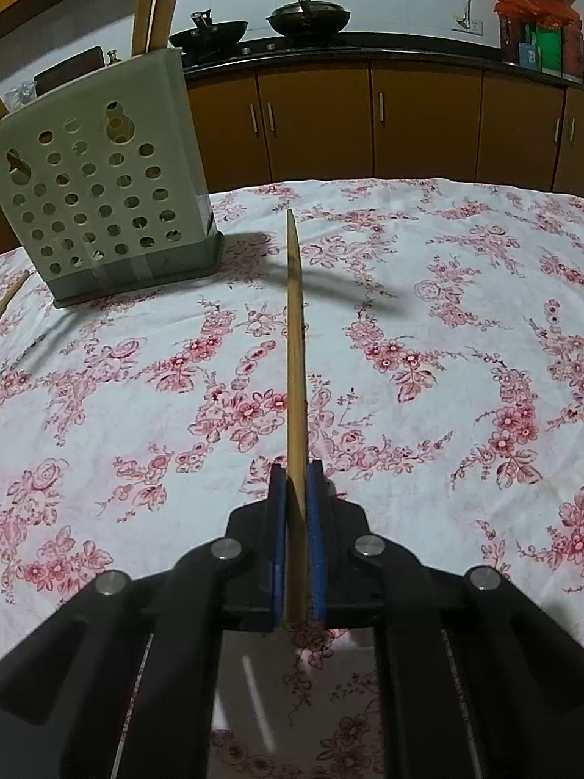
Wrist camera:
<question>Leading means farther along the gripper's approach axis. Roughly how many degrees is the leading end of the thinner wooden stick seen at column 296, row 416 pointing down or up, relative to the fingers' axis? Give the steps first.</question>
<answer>Ends: upper column 294, row 209; lower column 299, row 622
Axis, lower to upper (right, down, forward): (0.00, -0.77, 0.64)
Fingers: (0.01, -0.27, 0.96)
Result: Up by 35°</answer>
